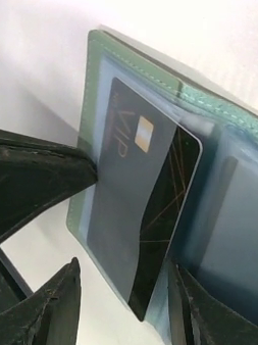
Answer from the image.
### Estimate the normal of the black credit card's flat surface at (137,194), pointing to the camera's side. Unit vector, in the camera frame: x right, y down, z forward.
x=-0.82, y=0.16, z=-0.54

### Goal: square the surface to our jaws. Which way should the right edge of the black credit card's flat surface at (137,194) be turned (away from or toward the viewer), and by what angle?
Turn it 54 degrees away from the viewer

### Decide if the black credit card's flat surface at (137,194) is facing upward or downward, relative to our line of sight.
Down

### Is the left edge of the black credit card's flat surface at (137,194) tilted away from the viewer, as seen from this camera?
Yes

